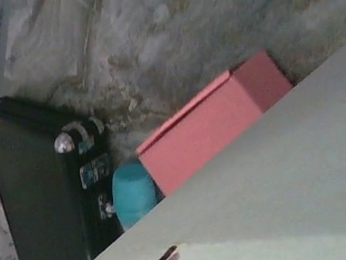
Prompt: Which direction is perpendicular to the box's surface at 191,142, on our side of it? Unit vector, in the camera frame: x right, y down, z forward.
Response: (-0.64, 0.35, -0.68)

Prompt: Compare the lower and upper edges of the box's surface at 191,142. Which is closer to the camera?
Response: the upper edge

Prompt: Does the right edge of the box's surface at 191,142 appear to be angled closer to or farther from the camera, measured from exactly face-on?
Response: closer to the camera

